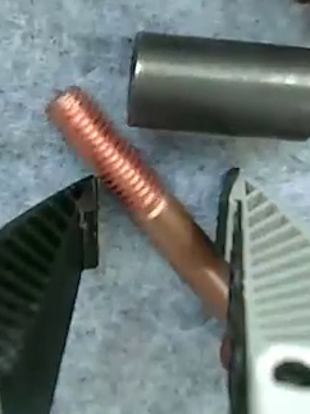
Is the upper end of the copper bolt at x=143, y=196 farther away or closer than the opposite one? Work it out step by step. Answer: Ends: upper x=56, y=93; lower x=237, y=307
Axis, lower to upper (right, down, forward): x=-0.61, y=-0.71, z=-0.34
Result: Closer.
